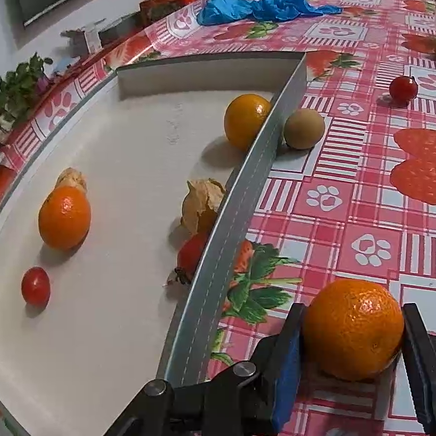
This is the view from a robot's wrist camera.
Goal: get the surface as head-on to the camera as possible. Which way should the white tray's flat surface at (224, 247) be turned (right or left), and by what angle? Turn it left by 68°
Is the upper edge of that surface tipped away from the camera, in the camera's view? No
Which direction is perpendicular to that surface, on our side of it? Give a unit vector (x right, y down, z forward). x=0.91, y=0.14, z=-0.40
